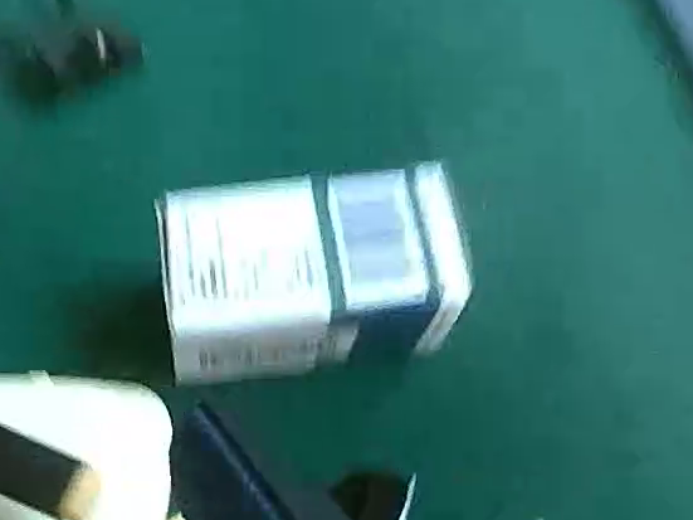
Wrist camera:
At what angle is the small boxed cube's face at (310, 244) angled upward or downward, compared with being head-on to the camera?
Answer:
27 deg upward.
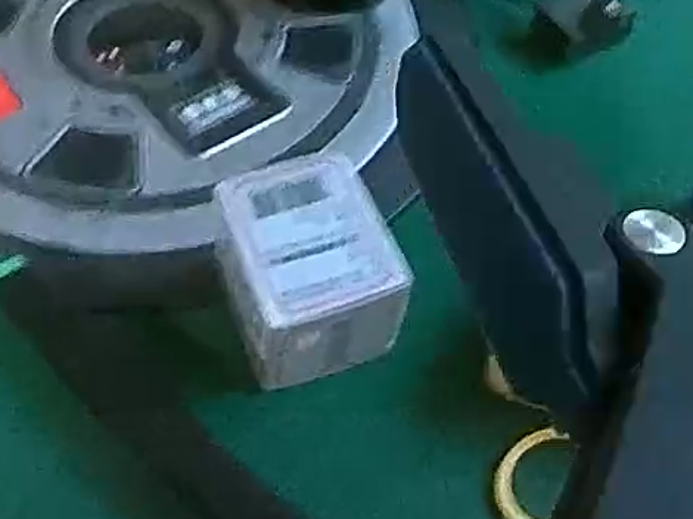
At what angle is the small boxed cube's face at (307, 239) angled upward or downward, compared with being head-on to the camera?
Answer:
36 deg upward.
